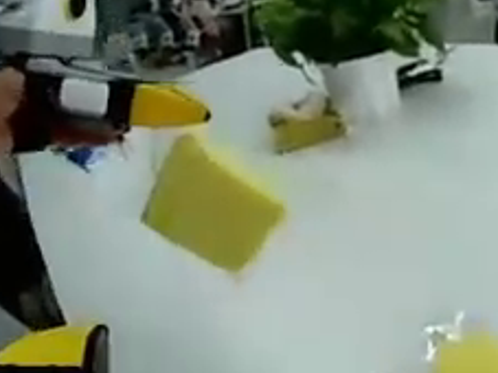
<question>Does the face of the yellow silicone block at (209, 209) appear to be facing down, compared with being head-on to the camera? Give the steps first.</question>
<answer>Normal (right, down, forward): x=-0.21, y=0.24, z=-0.95
Result: Yes</answer>
